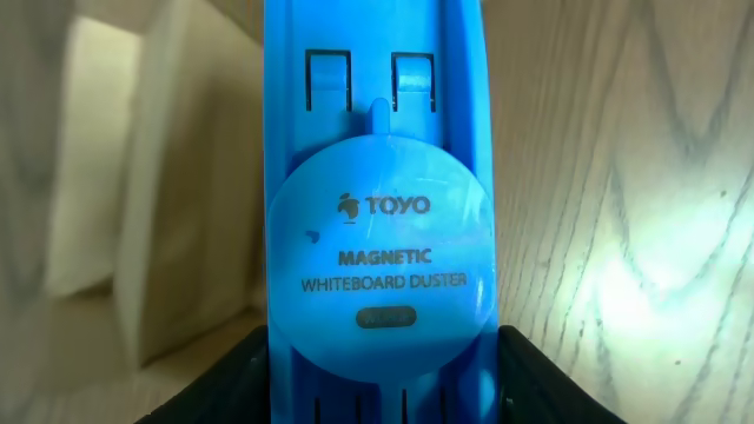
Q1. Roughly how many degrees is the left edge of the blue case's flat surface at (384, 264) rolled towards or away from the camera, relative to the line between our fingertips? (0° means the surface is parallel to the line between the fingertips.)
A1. Towards by 5°.

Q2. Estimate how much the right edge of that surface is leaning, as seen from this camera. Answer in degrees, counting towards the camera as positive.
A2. -5

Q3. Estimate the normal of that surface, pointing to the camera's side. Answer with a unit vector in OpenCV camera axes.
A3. (0.07, -0.03, -1.00)

